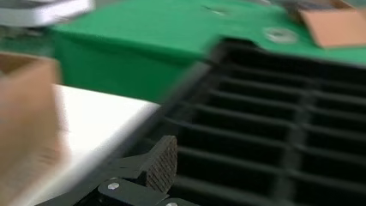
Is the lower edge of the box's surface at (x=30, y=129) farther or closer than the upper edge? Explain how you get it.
Normal (right, down, forward): [0.91, 0.17, -0.39]
Result: farther

